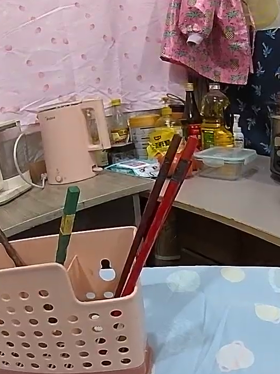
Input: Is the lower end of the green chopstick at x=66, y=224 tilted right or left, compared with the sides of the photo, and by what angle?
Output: 11 deg left.
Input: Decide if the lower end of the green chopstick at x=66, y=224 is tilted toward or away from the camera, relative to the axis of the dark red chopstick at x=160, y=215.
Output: Away from the camera.
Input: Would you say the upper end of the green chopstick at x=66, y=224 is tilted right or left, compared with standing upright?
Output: Right.
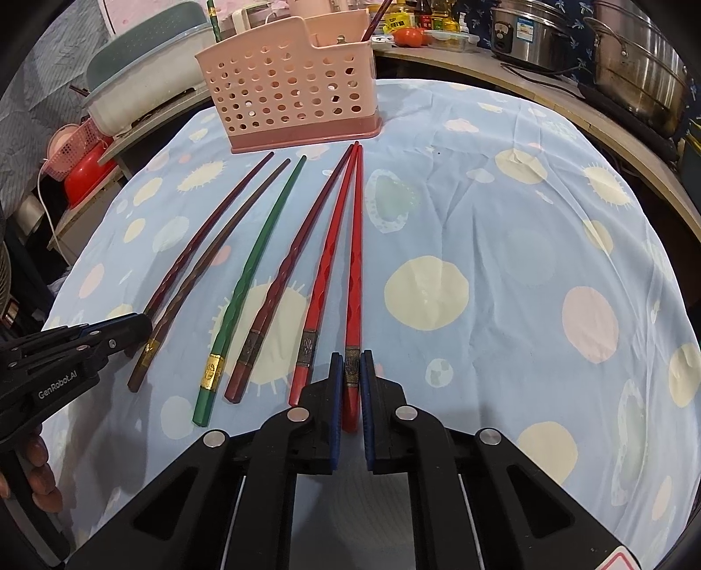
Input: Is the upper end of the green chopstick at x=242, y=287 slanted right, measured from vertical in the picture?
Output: Yep.
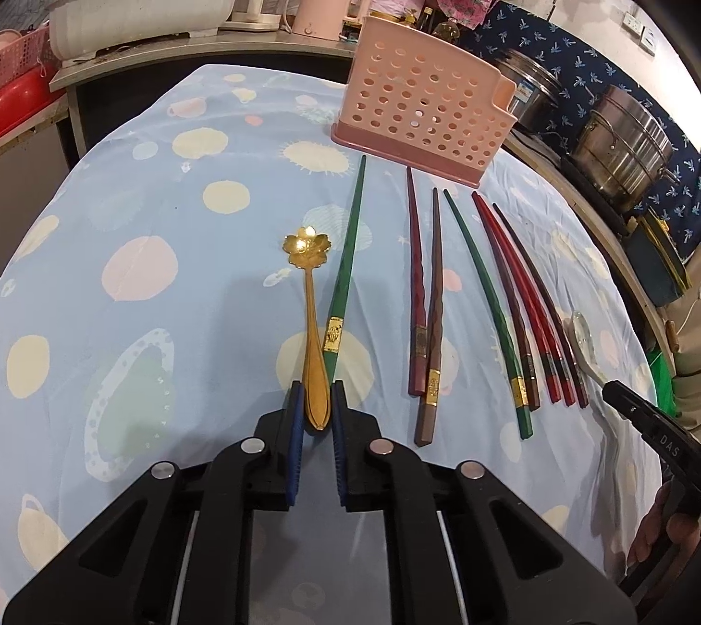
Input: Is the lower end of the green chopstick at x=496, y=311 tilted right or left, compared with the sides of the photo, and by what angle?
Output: 18 deg right.
